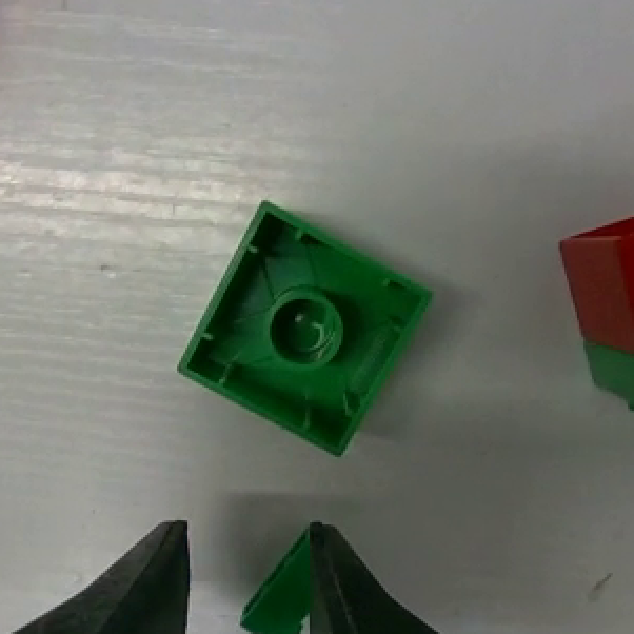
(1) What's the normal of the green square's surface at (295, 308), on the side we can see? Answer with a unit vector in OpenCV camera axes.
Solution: (-0.01, 0.08, -1.00)
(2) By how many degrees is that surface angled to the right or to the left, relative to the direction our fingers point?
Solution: 3° left
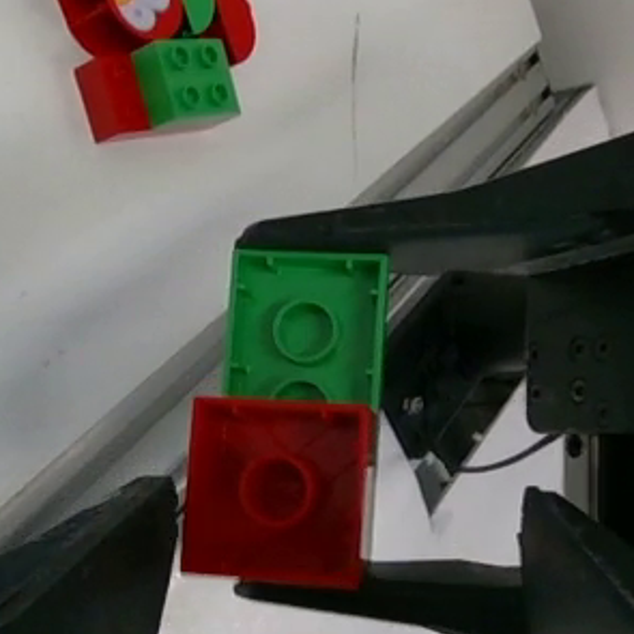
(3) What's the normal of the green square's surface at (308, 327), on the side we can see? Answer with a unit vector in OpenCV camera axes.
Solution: (-0.09, -0.20, -0.98)
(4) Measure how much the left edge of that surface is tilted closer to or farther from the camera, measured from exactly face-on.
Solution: 6° farther
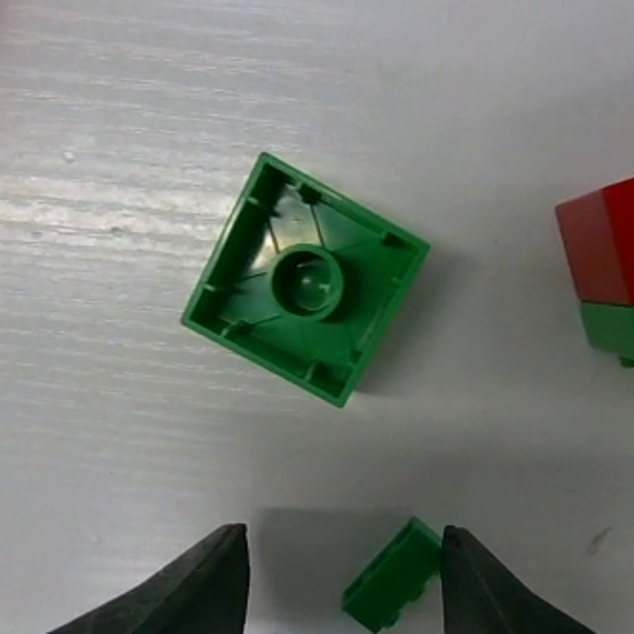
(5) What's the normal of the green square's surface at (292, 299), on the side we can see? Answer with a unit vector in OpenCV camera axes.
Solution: (0.00, -0.01, -1.00)
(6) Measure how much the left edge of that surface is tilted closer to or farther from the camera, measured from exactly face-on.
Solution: 2° farther
